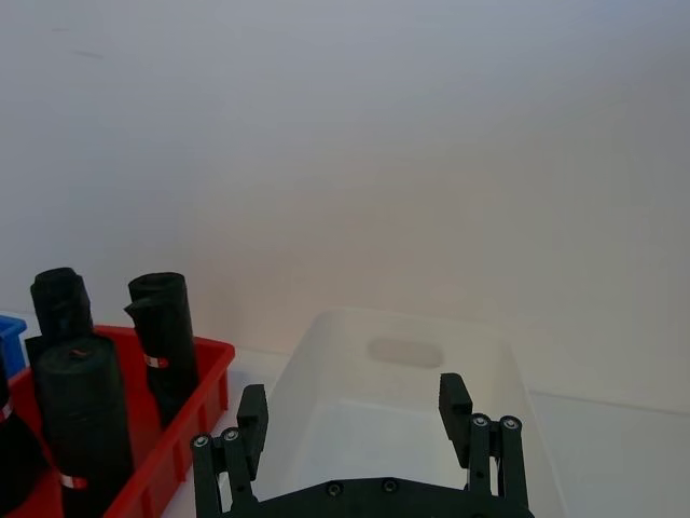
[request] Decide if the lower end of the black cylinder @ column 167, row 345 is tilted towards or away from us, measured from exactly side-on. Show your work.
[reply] Ends: lower column 181, row 420; upper column 153, row 273
Axis, upper to lower (right, down, forward): x=0.00, y=0.92, z=0.38
Result: away
